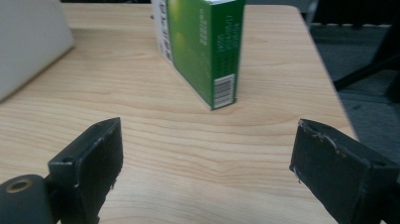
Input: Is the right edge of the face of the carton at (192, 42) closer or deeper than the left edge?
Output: Closer
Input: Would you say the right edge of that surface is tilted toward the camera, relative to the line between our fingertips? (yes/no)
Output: Yes
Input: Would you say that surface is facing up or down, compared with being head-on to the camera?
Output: Down
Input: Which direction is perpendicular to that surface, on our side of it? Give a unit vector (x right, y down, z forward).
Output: (-0.88, 0.31, -0.35)
